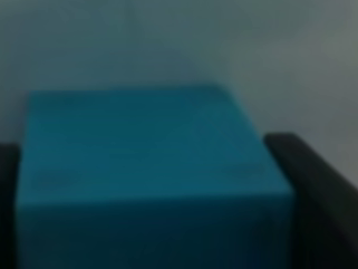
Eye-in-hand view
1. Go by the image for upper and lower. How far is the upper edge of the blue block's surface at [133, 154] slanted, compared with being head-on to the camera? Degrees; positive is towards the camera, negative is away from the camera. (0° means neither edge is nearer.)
-61
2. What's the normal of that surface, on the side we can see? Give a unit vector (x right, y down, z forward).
(0.02, -0.89, -0.46)
